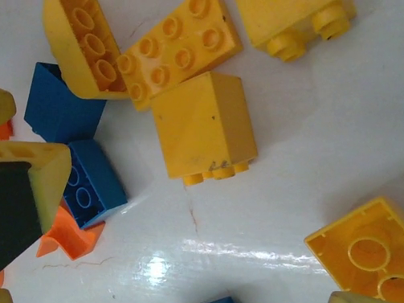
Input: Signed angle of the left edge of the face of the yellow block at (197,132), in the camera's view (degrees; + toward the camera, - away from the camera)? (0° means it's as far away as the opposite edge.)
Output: -29
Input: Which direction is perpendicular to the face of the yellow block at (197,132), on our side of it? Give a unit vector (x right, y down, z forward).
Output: [-0.48, 0.11, -0.87]
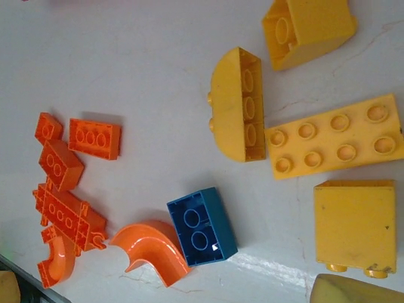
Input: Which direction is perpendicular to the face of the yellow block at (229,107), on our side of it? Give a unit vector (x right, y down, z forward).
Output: [-0.51, 0.02, -0.86]
